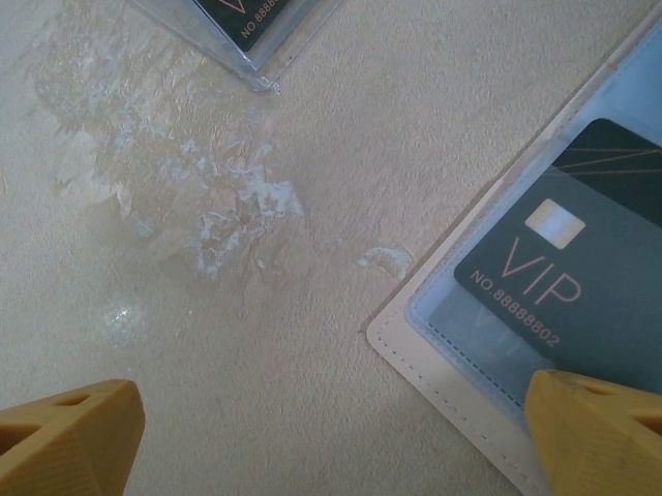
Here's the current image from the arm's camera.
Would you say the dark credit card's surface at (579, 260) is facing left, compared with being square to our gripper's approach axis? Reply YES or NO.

YES

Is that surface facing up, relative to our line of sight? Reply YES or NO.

YES

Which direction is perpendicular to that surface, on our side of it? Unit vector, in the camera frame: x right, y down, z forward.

x=-0.32, y=-0.26, z=-0.91

